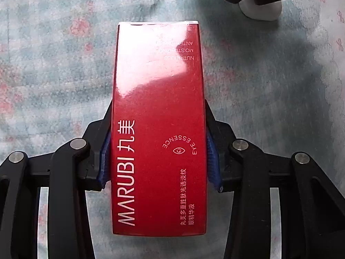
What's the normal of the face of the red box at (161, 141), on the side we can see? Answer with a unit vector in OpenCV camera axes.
x=0.08, y=-0.04, z=-1.00

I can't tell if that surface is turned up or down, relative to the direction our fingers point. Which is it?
up

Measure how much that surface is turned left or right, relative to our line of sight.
right by 2°

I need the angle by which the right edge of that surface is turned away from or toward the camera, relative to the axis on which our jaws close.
0°

